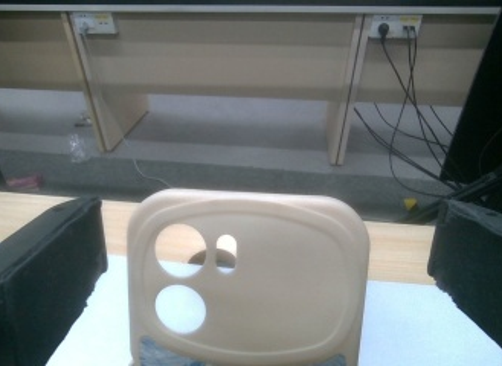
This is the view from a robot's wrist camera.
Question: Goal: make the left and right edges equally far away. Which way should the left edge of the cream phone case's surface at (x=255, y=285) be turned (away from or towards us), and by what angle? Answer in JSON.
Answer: {"turn": "towards", "degrees": 2}

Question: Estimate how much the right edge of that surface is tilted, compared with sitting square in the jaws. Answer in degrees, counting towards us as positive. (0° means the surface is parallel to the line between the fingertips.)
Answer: 5

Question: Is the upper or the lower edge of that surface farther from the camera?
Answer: Lower.

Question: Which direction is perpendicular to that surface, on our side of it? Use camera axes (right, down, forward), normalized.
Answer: x=-0.04, y=0.13, z=-0.99

